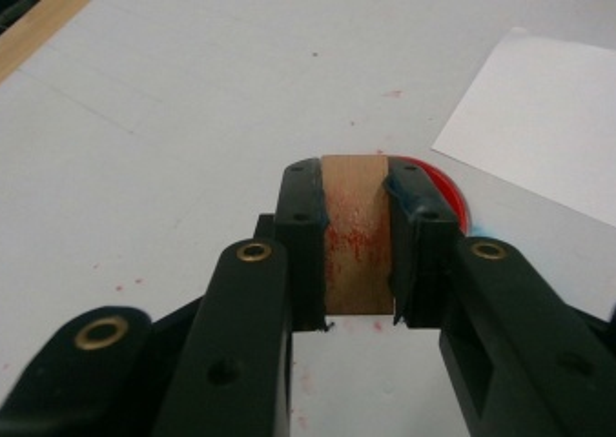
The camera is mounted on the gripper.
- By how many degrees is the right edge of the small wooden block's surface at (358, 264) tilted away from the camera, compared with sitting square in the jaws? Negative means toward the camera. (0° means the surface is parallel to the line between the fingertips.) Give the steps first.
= Normal (right, down, forward): (-0.03, -0.03, -1.00)
Line between the fingertips: (1.00, 0.00, -0.06)
Result: 2
